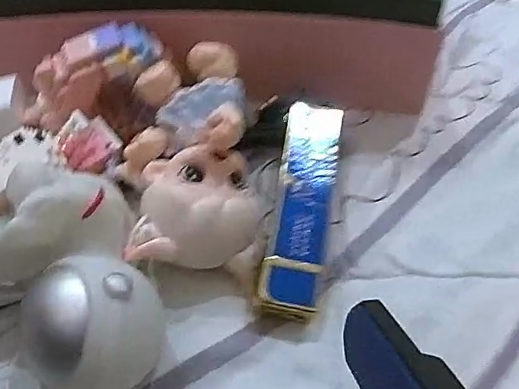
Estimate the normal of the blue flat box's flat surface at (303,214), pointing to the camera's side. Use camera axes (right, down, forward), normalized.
x=0.13, y=-0.45, z=-0.88
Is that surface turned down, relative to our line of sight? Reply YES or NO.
NO
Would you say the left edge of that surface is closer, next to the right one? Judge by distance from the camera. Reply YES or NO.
YES
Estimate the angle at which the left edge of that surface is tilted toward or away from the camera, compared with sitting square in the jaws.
Away by 3 degrees.
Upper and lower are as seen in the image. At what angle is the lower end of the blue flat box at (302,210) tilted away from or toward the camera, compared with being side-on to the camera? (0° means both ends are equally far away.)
Toward by 28 degrees.
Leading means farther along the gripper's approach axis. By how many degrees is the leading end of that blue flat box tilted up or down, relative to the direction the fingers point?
Up by 47 degrees.
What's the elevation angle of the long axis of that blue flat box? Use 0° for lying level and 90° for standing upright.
8 degrees.
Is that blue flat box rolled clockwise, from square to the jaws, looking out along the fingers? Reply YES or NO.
YES
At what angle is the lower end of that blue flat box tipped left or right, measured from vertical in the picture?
Left by 9 degrees.
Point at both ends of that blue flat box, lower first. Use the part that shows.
(282,316) and (316,104)
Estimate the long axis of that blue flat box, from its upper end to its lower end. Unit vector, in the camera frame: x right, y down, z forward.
x=-0.18, y=0.87, z=-0.47
